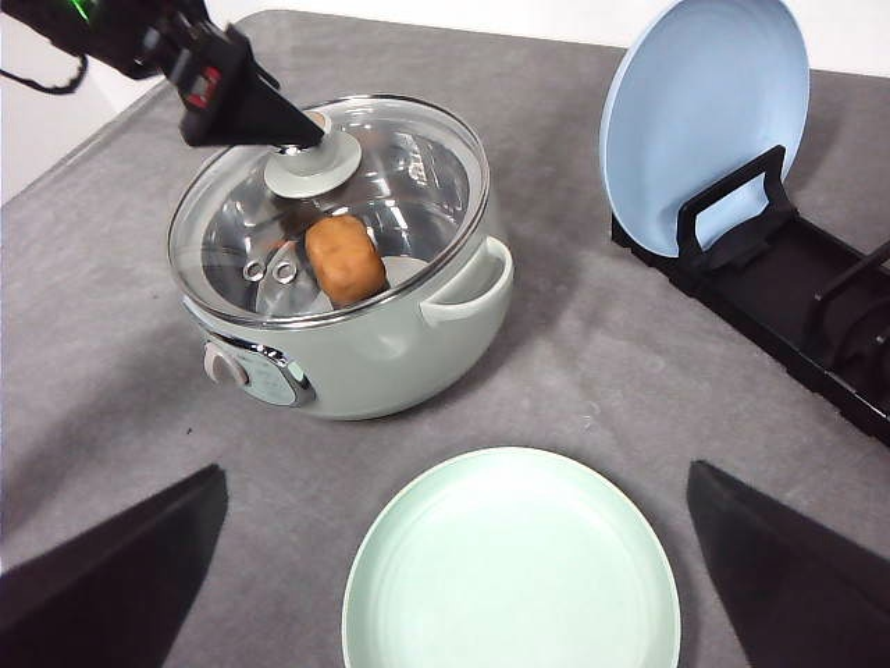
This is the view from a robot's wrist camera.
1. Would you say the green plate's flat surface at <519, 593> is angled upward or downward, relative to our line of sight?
up
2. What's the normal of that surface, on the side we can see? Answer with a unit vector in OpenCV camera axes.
(-0.20, -0.57, -0.79)
